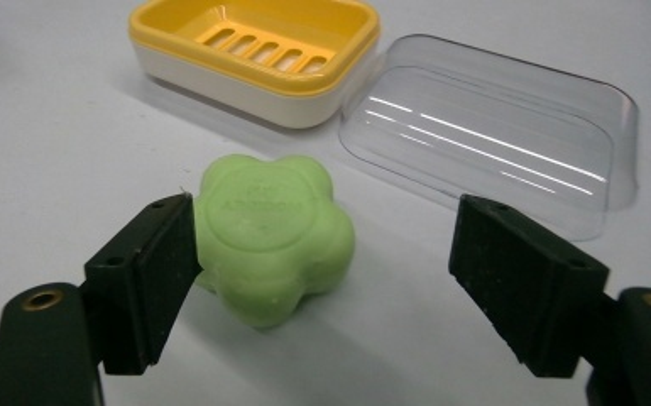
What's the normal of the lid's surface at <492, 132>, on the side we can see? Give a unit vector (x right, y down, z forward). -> x=0.07, y=-0.60, z=-0.79
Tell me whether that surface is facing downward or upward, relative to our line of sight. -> upward
